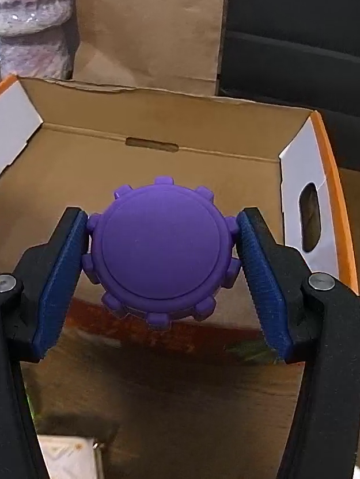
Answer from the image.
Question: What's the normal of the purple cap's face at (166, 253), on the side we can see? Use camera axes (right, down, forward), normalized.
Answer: (0.00, -0.31, -0.95)

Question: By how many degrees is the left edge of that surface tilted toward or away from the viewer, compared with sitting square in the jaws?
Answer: away by 3 degrees

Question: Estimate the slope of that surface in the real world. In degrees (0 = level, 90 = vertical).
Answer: 19 degrees

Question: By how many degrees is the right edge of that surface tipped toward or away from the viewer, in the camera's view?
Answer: toward by 2 degrees

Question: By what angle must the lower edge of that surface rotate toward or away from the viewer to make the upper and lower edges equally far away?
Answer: turn it away from the viewer by 16 degrees

